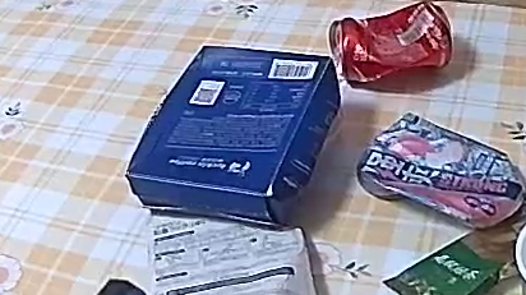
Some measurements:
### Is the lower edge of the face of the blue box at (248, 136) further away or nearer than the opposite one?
nearer

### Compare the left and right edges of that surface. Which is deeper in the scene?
left

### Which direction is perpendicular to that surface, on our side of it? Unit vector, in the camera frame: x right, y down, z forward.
[-0.27, -0.72, -0.64]

